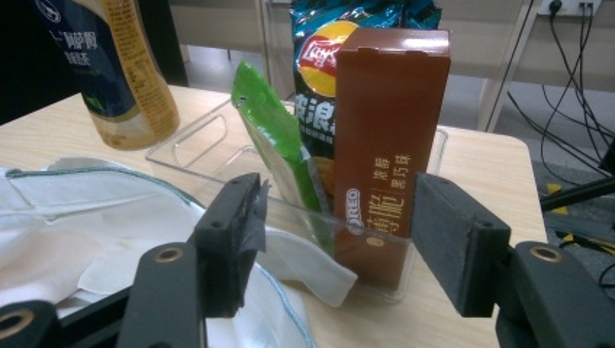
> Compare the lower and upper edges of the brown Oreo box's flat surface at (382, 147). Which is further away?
the lower edge
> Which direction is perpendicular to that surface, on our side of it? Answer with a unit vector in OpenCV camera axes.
(-0.32, 0.59, -0.74)
